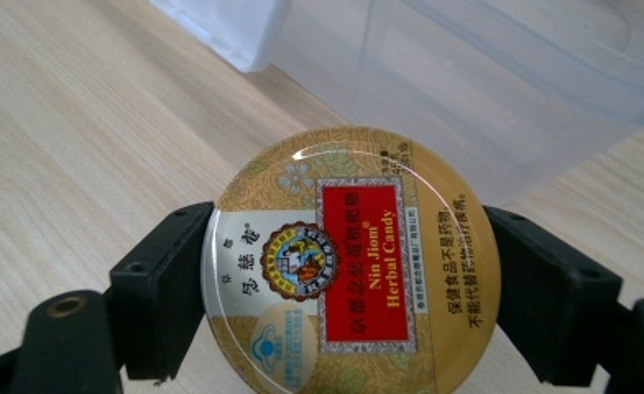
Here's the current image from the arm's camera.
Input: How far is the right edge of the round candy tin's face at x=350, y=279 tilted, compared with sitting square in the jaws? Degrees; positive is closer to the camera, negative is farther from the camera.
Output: 2
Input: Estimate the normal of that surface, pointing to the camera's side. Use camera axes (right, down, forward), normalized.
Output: [0.02, -0.25, -0.97]
